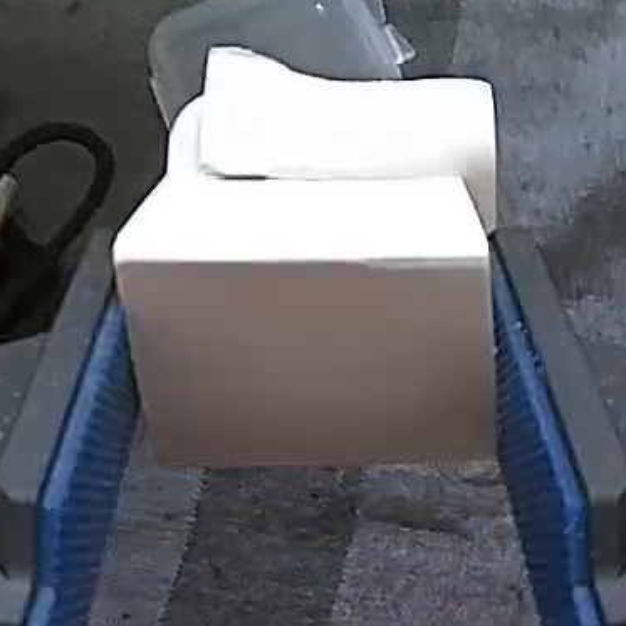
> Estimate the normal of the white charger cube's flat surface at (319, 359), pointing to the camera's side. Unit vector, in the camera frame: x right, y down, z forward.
[-0.14, 0.47, -0.87]
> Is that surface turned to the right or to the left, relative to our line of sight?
Left
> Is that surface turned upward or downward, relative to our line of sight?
Down
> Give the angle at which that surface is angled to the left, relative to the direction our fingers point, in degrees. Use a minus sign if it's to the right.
8
